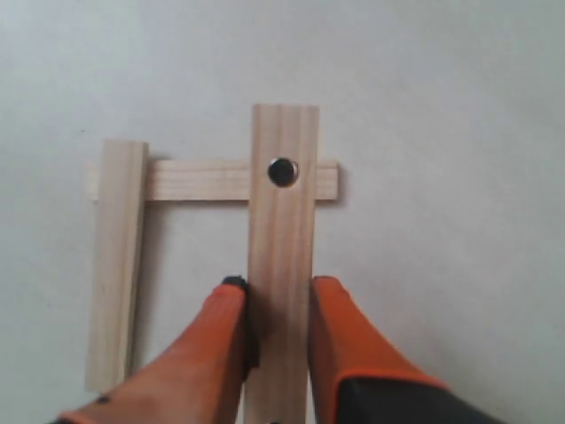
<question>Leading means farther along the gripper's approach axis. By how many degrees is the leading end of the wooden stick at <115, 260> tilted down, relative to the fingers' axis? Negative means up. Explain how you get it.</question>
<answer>Ends: upper <123, 140>; lower <106, 391>
Axis, lower to upper (right, down, forward): (0.08, -0.99, -0.08)
Fingers: (-0.01, -0.39, 0.92)
Result: -71</answer>
